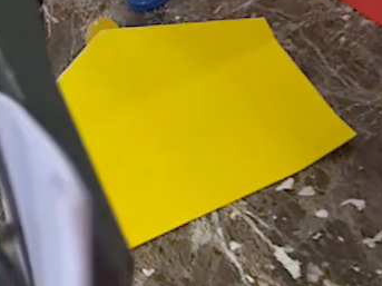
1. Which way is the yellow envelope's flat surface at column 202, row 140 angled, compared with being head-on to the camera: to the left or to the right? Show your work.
Normal (right, down, forward): x=-0.19, y=-0.64, z=-0.74
Result: to the left
